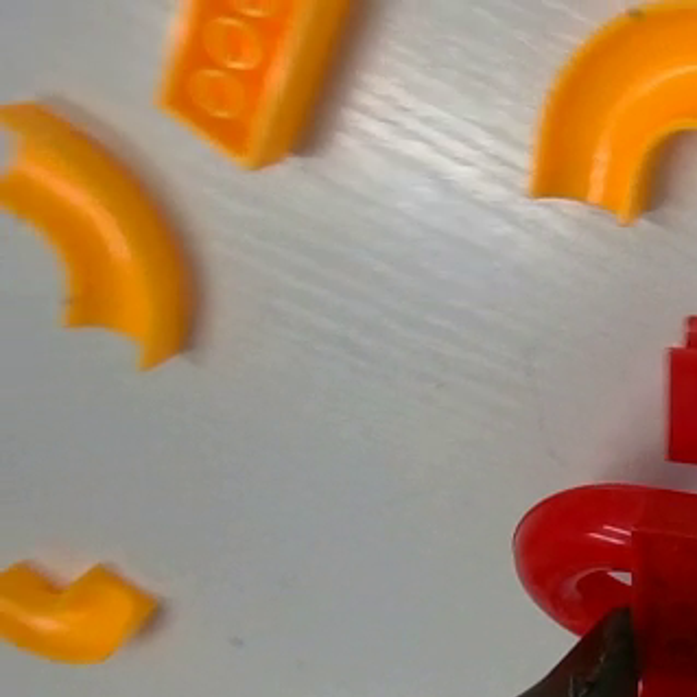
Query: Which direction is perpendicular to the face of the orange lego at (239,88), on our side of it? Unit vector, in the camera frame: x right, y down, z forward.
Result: [-0.38, 0.38, -0.84]
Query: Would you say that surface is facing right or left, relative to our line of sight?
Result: Left.
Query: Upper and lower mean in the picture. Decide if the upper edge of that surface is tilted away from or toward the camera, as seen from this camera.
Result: Toward.
